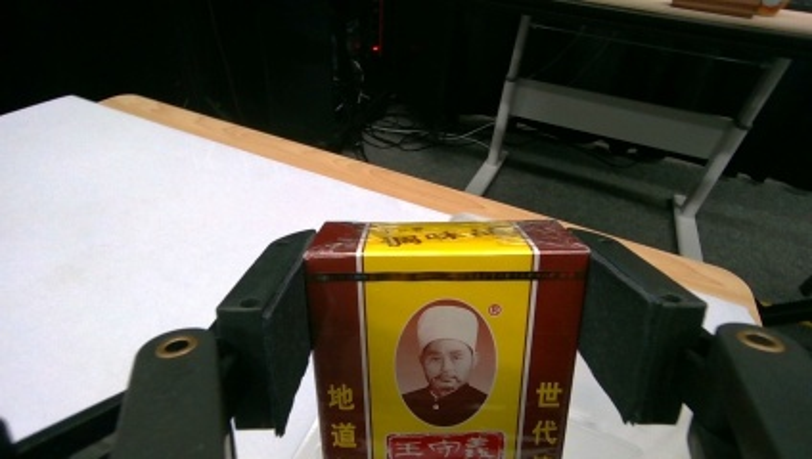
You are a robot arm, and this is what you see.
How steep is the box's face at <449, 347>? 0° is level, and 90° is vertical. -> 66 degrees.
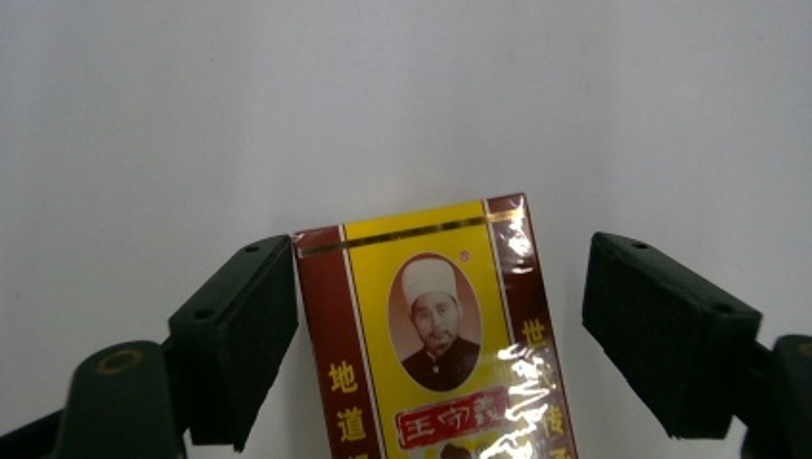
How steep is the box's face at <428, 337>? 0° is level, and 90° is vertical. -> 1 degree.
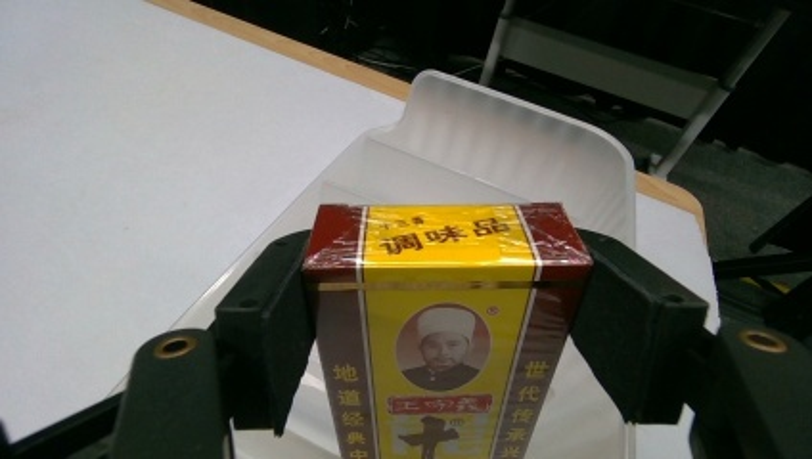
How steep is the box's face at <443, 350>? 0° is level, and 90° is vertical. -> 74 degrees.
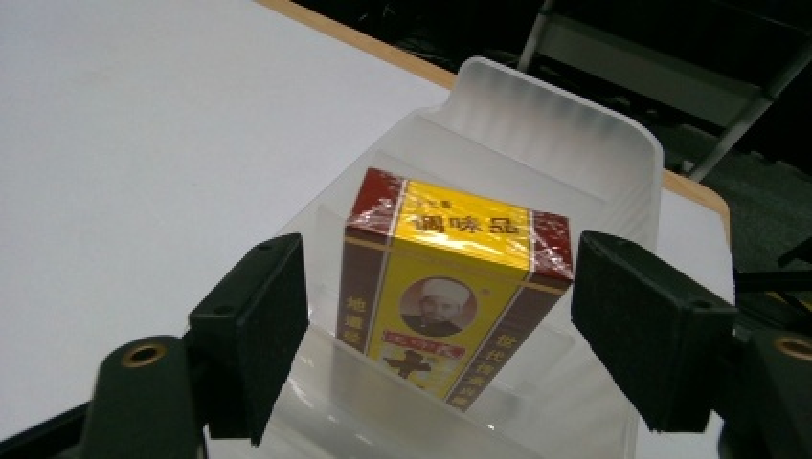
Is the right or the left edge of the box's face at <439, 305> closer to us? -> Right.
